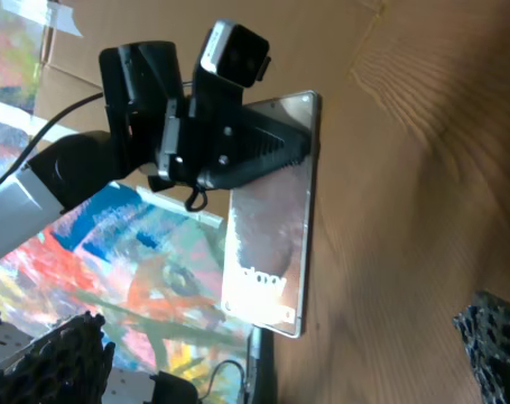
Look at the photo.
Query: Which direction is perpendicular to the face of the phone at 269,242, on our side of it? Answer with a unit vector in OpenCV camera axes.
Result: [-0.71, -0.04, -0.71]
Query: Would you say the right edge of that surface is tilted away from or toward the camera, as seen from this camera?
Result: toward
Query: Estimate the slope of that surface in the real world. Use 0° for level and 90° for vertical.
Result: 38 degrees
